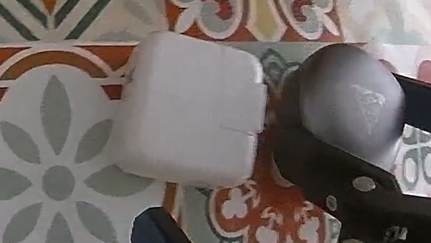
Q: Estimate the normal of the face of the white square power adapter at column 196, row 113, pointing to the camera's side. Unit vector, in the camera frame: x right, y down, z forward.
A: (0.40, -0.16, -0.90)
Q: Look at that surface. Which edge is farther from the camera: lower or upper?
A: upper
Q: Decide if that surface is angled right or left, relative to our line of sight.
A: right
